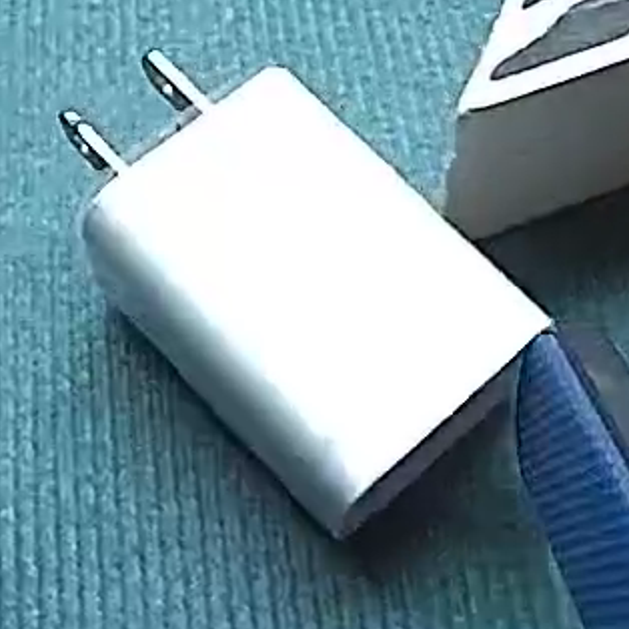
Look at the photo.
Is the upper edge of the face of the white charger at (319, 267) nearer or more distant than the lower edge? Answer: More distant
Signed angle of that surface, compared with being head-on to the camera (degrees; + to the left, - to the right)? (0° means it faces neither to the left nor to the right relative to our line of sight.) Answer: 0
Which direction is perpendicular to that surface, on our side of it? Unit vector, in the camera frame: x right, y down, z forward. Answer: x=-0.01, y=-0.39, z=-0.92
